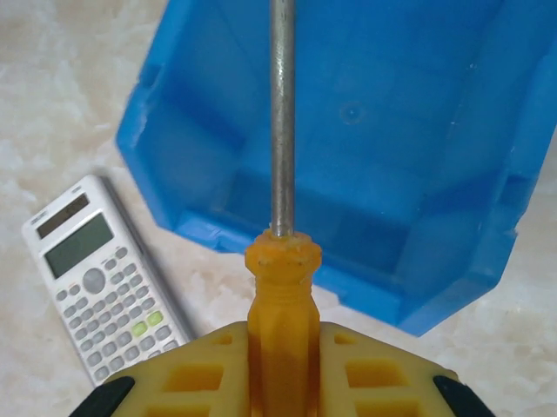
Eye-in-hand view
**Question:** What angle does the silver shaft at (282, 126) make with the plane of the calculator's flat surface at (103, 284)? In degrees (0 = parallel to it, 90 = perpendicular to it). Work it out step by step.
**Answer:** Ends: upper (283, 0); lower (282, 235)
Axis, lower to upper (right, down, forward): [0.00, -0.99, -0.17]
Other normal: [-0.20, -0.10, -0.97]
Result: 15 deg

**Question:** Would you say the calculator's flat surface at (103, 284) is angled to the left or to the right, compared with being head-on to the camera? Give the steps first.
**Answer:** Normal (right, down, forward): [-0.20, -0.10, -0.97]
Result: left

